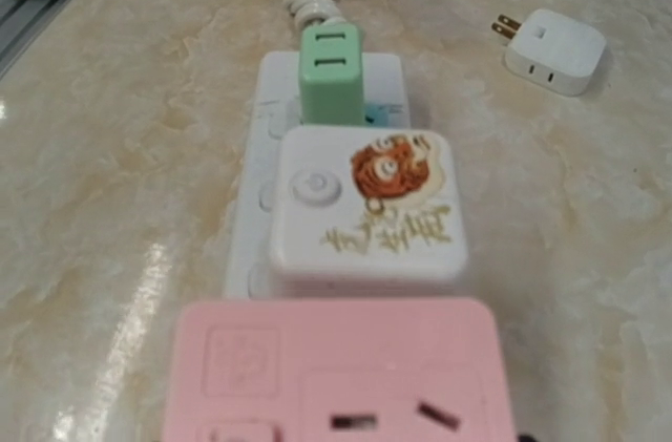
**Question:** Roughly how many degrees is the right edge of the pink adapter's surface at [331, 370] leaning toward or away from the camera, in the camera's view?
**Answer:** 2° away from the camera

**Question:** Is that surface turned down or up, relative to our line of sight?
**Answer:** up

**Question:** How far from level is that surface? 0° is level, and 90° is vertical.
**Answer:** 2°

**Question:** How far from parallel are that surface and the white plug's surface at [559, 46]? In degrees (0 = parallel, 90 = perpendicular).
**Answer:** 4°

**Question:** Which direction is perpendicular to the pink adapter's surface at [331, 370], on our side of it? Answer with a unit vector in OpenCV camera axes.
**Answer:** [0.05, -0.58, -0.81]

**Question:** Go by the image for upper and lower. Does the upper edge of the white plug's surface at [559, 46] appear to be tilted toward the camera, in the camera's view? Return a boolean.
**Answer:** false

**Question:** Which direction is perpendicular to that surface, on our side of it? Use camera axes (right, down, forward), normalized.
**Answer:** [-0.01, -0.56, -0.83]

